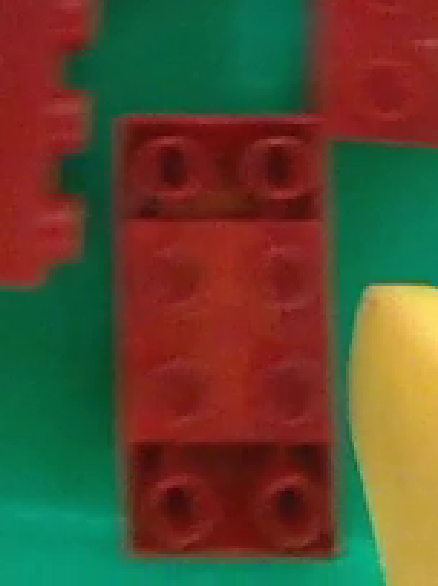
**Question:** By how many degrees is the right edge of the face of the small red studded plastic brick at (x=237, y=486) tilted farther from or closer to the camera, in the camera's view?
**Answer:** Farther from the camera by 5 degrees.

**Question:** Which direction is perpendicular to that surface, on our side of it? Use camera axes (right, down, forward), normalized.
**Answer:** x=0.08, y=-0.08, z=-0.99

